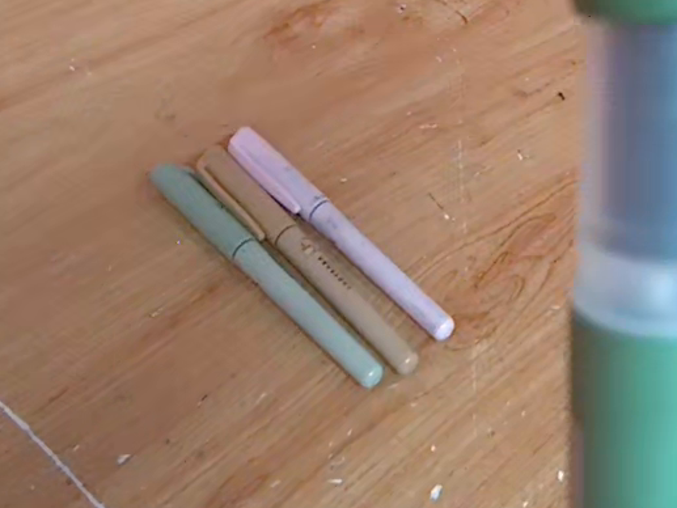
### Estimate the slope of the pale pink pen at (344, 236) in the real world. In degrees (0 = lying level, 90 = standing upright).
2°

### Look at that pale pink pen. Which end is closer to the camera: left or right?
the right end

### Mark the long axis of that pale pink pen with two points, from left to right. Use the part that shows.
(233, 135) and (451, 334)

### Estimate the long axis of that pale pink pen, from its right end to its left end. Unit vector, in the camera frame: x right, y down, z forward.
[-0.67, -0.60, 0.43]

